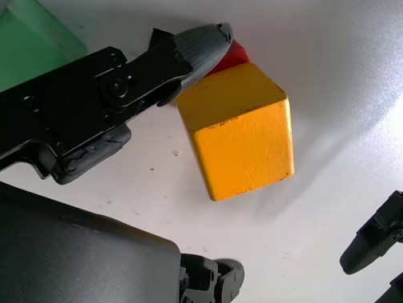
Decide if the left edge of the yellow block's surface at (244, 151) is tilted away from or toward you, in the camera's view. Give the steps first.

Normal (right, down, forward): x=0.22, y=0.53, z=-0.82
Result: toward

